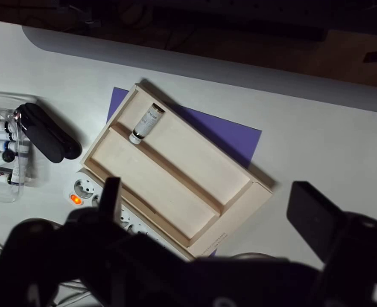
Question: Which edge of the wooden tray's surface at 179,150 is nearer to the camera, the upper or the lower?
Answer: Upper.

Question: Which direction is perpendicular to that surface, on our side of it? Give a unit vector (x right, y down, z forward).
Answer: (-0.13, 0.29, -0.95)

